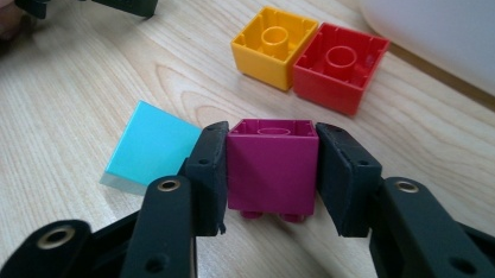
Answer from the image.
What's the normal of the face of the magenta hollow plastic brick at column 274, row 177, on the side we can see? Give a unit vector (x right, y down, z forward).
(-0.11, 0.24, -0.97)
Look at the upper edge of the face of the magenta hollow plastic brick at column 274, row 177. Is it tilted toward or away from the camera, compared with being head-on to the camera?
Toward the camera
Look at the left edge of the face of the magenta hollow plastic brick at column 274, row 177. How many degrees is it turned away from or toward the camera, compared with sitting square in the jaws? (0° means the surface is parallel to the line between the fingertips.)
6 deg away from the camera
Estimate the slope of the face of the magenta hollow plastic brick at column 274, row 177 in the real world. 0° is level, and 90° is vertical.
42 deg
